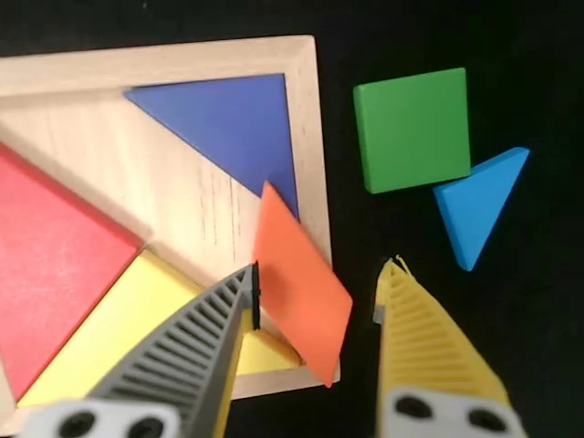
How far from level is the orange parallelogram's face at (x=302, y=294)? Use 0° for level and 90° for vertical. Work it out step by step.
Normal (right, down, forward): (0.15, 0.21, -0.97)
Up: (0.16, 0.24, -0.96)
Result: 2 degrees.
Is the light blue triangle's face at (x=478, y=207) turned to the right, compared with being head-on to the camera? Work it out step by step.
Normal (right, down, forward): (0.14, 0.26, -0.96)
Result: Yes.
